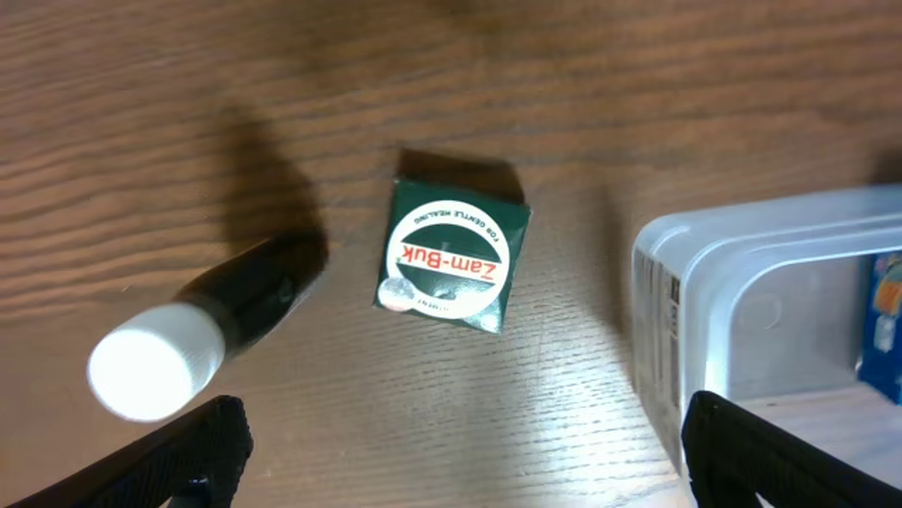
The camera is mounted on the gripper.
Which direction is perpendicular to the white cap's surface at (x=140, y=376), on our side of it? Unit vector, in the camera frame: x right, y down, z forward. [0.04, 0.19, -0.98]
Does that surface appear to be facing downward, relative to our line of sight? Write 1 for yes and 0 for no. 1
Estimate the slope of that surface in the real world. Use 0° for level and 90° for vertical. 5°
